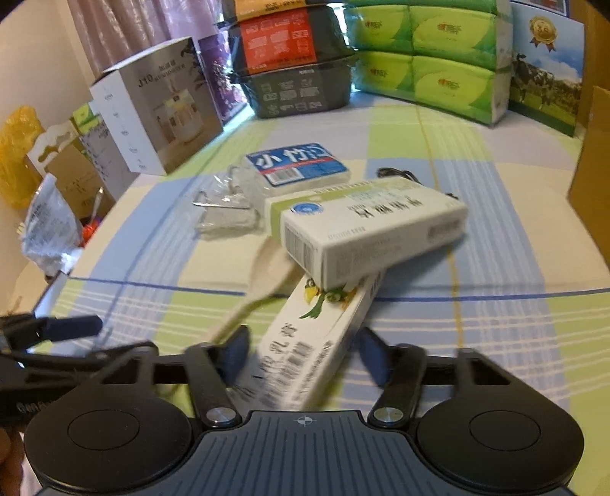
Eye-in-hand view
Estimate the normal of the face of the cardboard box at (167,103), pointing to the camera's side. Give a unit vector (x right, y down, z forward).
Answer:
(0.85, 0.27, -0.45)
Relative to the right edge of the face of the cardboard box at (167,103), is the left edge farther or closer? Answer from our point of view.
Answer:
closer
